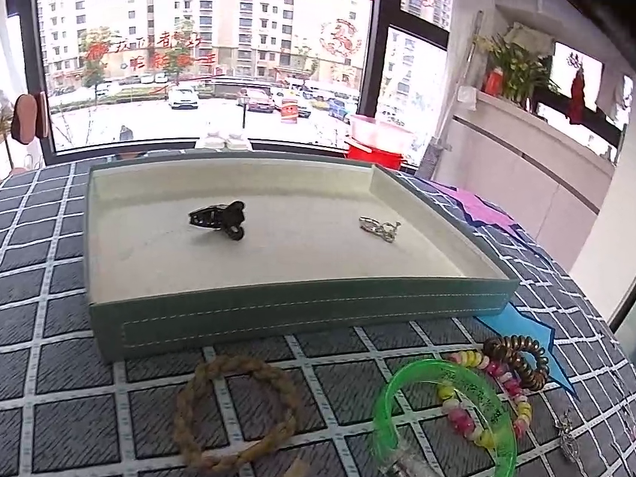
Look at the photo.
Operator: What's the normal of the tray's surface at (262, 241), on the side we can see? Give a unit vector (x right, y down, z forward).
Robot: (0.23, -0.86, -0.45)
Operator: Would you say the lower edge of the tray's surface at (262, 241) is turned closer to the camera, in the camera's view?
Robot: yes
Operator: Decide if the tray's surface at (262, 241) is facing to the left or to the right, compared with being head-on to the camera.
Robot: right
